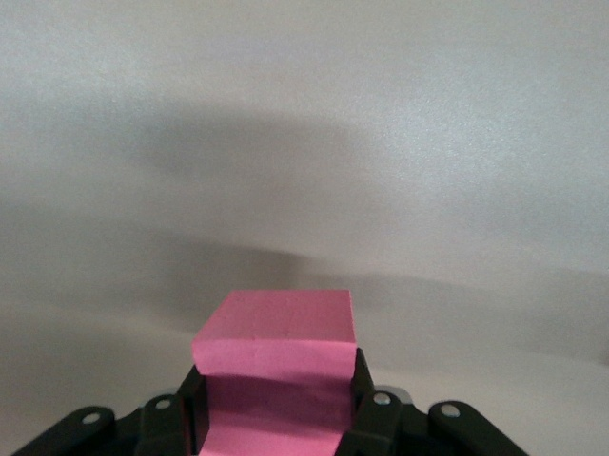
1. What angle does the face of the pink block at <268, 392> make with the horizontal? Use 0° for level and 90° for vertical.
3°
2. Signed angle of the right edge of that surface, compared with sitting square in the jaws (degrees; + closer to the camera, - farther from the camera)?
6
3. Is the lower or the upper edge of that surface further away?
lower
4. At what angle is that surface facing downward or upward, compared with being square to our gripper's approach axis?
down by 5°
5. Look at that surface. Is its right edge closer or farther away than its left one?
closer
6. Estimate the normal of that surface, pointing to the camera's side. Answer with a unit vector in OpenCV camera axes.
[-0.10, 0.19, -0.98]
